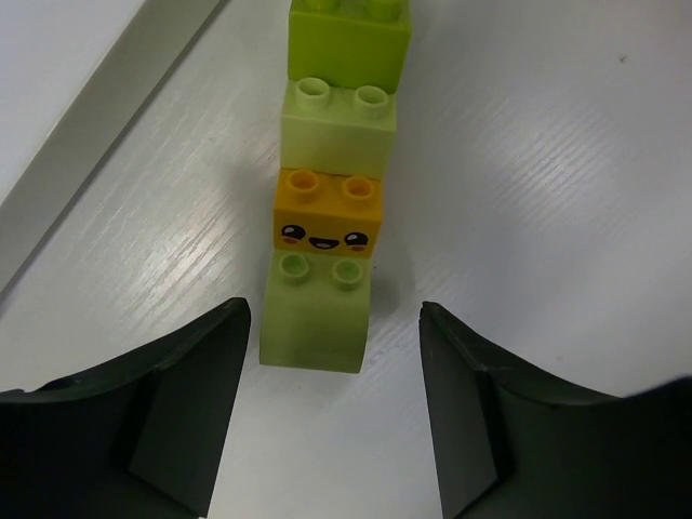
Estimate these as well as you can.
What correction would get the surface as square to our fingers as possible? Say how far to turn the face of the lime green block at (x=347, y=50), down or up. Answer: Turn it down by 1 degree.
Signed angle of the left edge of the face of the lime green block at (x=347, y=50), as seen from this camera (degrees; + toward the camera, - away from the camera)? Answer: -2
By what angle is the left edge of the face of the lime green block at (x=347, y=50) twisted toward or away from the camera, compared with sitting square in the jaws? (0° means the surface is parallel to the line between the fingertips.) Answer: Away by 2 degrees.
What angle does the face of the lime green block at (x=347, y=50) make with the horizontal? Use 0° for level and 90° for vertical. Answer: 33 degrees.
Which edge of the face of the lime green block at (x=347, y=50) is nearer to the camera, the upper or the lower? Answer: Upper.
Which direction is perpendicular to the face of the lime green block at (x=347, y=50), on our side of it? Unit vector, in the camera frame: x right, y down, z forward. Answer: x=-0.04, y=0.76, z=-0.65
